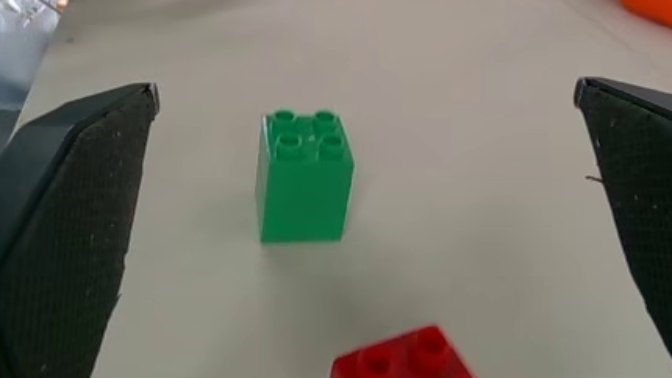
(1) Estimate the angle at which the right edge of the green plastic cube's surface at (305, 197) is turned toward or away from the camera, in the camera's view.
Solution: away from the camera by 10 degrees
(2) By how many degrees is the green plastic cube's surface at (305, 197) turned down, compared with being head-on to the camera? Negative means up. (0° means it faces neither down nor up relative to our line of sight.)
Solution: 40
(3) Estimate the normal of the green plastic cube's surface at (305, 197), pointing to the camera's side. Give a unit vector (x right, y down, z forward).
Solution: (0.18, 0.62, -0.76)
